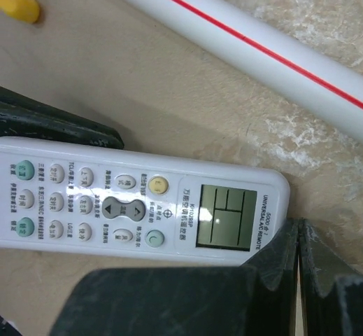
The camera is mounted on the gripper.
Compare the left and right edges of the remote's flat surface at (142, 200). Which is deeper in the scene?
Left
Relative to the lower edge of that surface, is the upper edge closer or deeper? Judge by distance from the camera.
Closer
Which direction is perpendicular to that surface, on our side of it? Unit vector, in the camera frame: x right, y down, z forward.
(-0.26, 0.15, -0.96)
